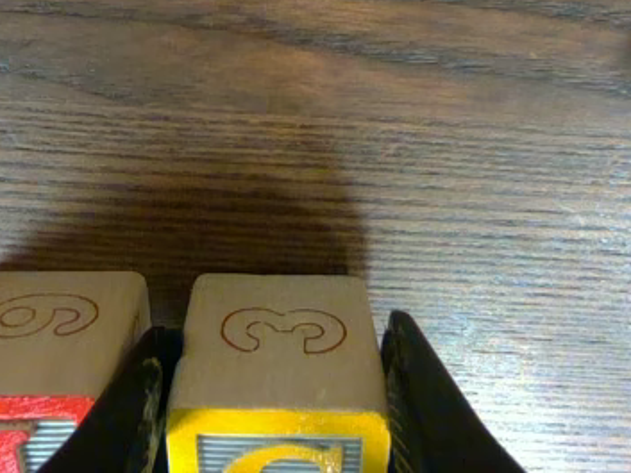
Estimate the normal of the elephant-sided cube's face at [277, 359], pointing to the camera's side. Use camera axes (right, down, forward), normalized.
[0.03, -0.84, -0.53]
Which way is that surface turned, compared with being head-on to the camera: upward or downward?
Up
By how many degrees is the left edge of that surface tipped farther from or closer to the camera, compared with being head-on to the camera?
0 degrees
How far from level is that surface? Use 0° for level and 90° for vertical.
86 degrees
